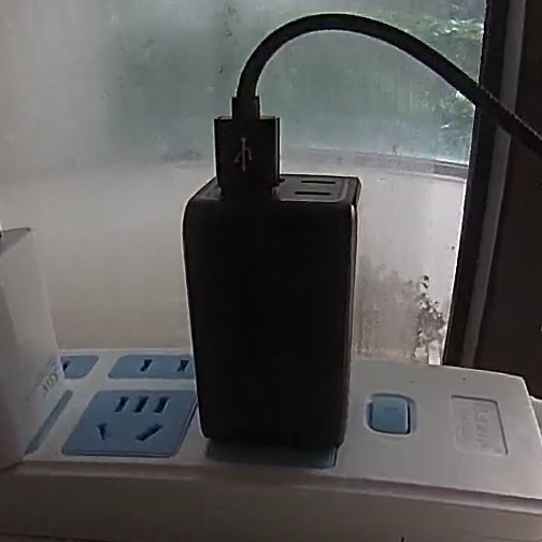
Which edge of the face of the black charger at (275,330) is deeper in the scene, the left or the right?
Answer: Left.
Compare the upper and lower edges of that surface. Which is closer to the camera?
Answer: Upper.
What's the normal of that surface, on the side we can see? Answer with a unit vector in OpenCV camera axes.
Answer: (-0.14, 0.34, -0.93)
